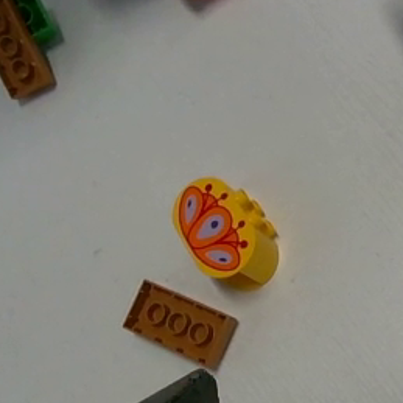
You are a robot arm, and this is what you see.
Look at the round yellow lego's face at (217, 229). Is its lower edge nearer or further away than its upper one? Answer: nearer
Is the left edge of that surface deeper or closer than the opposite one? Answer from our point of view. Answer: deeper
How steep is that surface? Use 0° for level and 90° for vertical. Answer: 1°
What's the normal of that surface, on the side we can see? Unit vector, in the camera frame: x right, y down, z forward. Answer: [-0.49, -0.36, -0.79]
